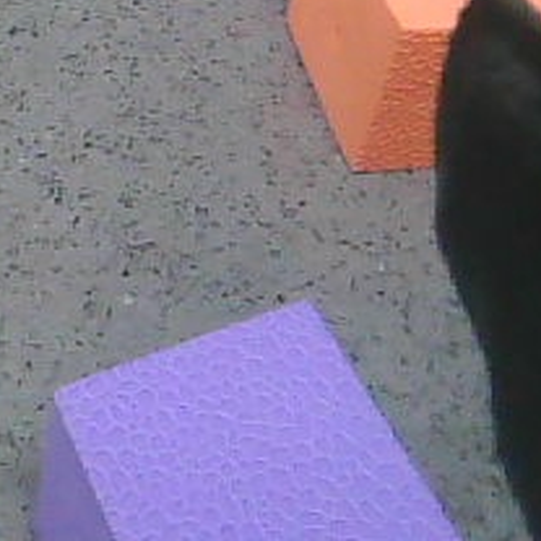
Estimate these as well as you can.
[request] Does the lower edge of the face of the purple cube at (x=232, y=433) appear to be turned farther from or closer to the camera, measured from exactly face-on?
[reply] closer to the camera
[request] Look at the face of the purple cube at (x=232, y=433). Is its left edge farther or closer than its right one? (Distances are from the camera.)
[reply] closer
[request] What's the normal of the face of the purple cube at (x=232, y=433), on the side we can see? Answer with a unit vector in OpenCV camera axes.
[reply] x=0.19, y=-0.56, z=-0.81
